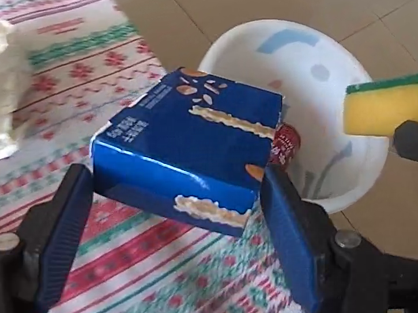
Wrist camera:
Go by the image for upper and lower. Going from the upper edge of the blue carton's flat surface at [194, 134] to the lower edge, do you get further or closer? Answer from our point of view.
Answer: closer
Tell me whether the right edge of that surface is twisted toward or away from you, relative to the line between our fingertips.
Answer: away
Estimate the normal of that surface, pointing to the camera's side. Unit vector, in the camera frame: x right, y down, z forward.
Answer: (0.24, -0.77, -0.59)
